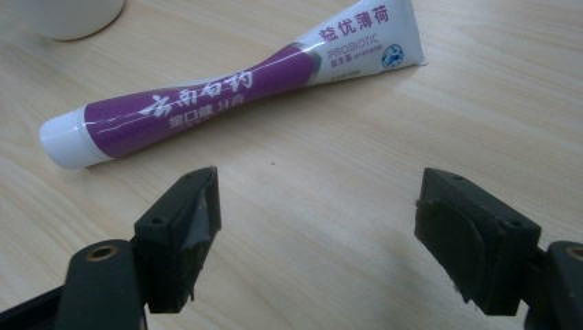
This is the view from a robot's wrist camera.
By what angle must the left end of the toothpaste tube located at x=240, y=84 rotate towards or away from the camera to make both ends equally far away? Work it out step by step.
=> Ends: left x=48, y=155; right x=417, y=21
Axis, right to left (right, down, forward): x=-0.93, y=0.36, z=-0.08
Result: Turn it away from the camera by 1 degree.
